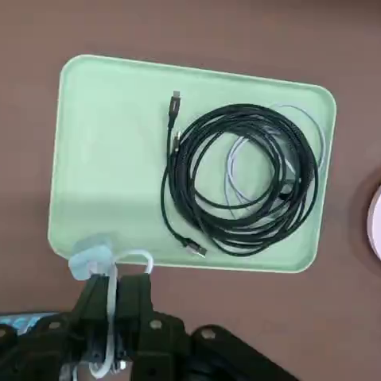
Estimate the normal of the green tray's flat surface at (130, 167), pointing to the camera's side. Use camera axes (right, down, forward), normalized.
x=0.26, y=0.07, z=-0.96
